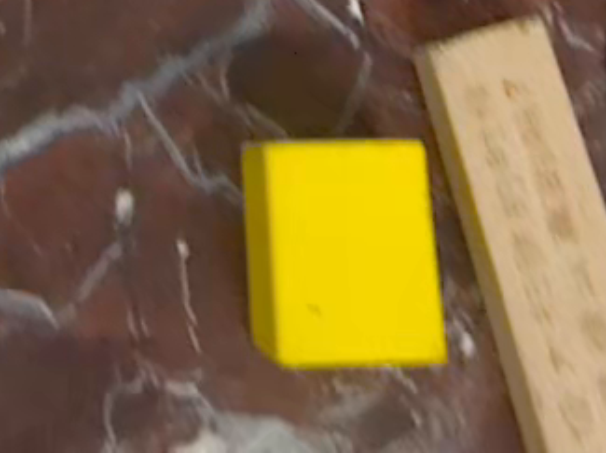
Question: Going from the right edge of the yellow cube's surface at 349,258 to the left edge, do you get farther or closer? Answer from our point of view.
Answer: closer

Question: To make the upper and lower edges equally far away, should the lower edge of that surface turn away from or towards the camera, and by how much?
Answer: turn it towards the camera by 3°

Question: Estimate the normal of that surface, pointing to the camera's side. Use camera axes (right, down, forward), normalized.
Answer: (0.19, 0.04, -0.98)

